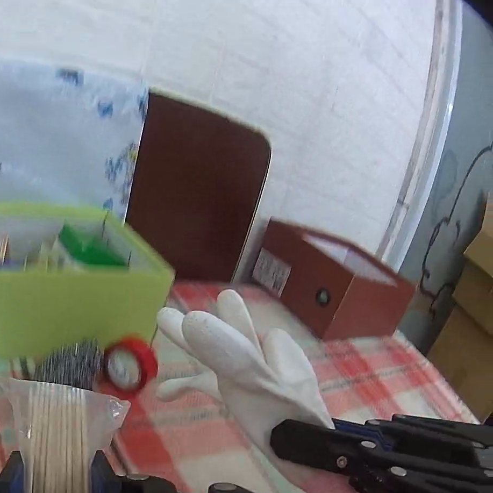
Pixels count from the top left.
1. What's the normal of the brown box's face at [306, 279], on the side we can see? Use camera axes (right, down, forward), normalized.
[-0.69, -0.06, -0.72]
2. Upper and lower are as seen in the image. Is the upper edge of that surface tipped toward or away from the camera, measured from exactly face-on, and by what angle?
away from the camera by 2°
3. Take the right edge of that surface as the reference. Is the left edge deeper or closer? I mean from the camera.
deeper
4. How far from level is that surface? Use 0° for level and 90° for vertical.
89°
